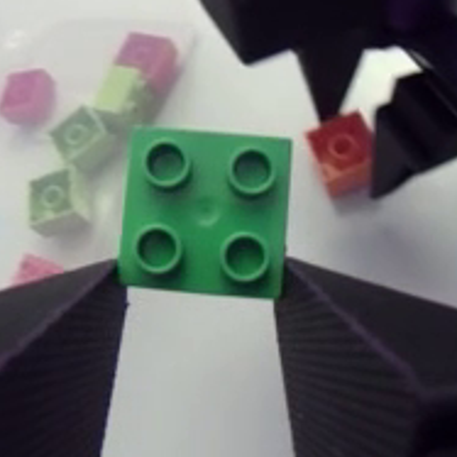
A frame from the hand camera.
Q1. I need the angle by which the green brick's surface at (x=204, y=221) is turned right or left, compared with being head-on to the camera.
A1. 4 deg left

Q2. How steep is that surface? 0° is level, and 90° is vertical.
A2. 25 deg

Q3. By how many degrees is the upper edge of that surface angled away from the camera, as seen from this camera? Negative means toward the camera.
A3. 4

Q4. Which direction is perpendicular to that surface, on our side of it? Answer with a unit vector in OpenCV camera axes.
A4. (-0.02, -0.06, -1.00)

